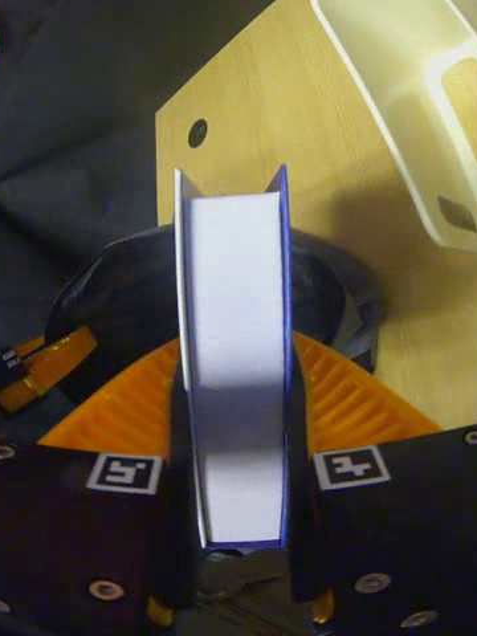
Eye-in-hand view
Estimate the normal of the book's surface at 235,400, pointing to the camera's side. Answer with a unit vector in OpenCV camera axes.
x=0.01, y=0.10, z=-1.00
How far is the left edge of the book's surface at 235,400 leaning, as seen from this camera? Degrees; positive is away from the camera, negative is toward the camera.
0
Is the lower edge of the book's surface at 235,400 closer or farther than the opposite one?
farther
